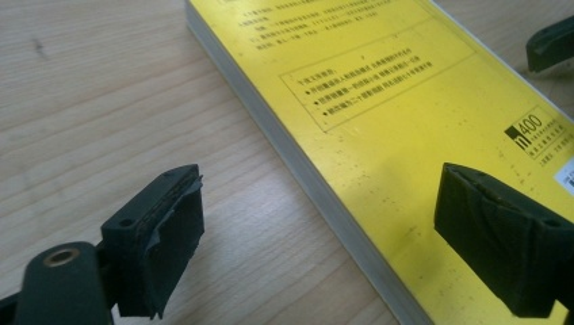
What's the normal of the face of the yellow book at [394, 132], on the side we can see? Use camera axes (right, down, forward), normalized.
x=0.16, y=-0.45, z=-0.88
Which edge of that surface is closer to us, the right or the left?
the left edge
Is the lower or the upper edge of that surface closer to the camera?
the lower edge
